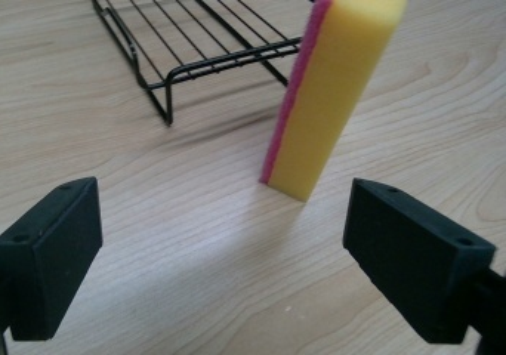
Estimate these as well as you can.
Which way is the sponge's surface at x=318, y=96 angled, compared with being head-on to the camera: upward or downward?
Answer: Downward
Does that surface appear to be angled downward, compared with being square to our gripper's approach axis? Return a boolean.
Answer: True
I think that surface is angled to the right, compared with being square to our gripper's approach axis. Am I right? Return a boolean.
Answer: False
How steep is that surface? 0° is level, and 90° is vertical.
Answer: 89°
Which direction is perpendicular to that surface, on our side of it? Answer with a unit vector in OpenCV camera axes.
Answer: (-0.38, 0.69, -0.62)
